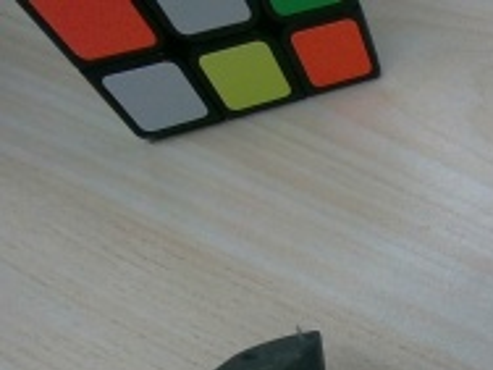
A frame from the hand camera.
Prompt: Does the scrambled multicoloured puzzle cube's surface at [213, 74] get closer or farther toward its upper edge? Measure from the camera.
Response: Closer

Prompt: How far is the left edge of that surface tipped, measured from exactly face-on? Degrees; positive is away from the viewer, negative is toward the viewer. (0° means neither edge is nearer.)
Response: -3

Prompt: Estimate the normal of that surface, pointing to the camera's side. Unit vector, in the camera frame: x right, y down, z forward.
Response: x=0.10, y=0.68, z=-0.72

